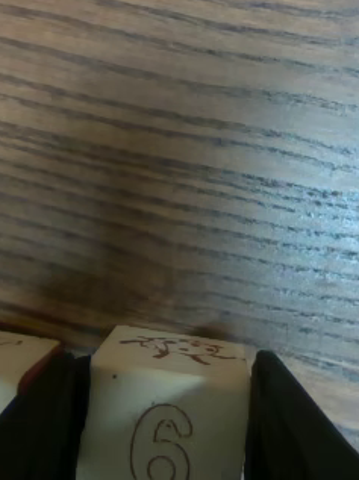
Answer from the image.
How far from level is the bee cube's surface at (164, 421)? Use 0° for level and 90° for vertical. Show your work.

Normal (right, down, forward): [-0.01, 0.04, -1.00]
Up: [-0.06, 0.05, -1.00]
Result: 3 degrees

